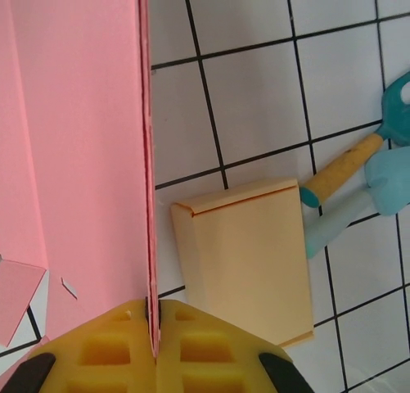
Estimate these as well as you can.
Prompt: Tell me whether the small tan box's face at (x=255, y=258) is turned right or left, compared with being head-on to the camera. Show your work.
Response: Normal (right, down, forward): [0.42, 0.12, -0.90]
Result: Right

